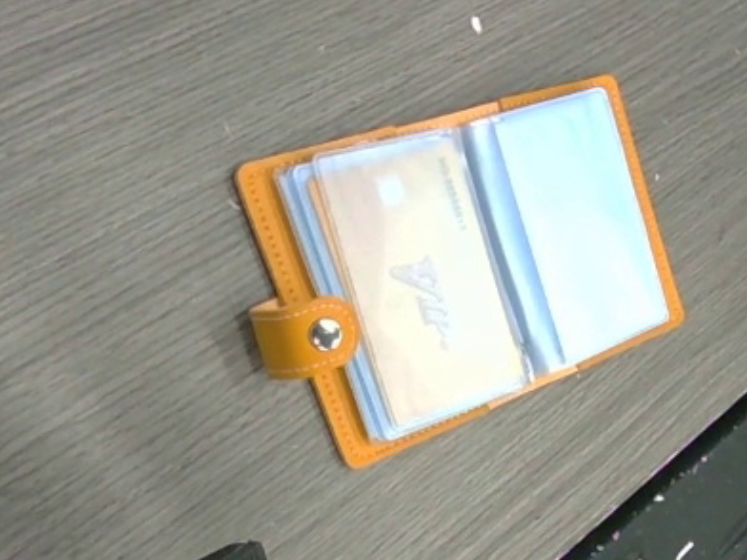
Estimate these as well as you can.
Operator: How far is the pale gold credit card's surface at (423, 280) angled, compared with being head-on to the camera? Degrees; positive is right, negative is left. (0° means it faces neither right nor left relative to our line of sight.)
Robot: 24
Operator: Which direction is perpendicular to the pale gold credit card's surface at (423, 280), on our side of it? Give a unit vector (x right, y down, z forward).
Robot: (0.36, -0.10, -0.93)
